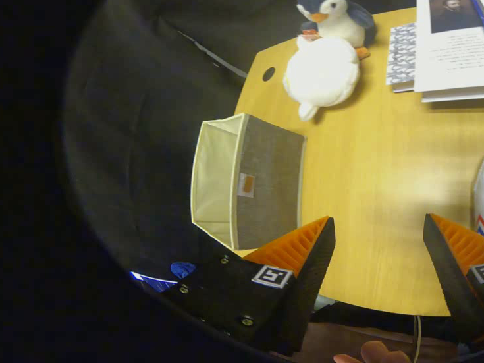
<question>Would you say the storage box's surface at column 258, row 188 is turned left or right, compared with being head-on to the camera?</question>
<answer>right</answer>
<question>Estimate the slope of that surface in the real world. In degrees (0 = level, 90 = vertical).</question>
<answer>86°</answer>
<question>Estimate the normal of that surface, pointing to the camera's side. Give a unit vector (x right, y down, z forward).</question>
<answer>x=0.59, y=0.04, z=-0.81</answer>
